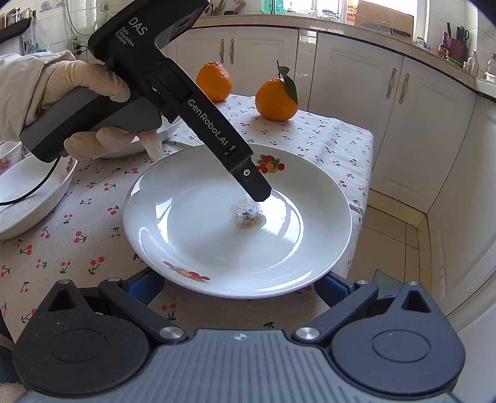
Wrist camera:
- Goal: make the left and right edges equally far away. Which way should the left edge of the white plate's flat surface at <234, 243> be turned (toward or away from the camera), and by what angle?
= turn it away from the camera by 2 deg
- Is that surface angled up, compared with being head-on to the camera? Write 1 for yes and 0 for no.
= 1
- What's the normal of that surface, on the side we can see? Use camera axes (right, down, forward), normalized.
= [0.07, -0.76, -0.65]
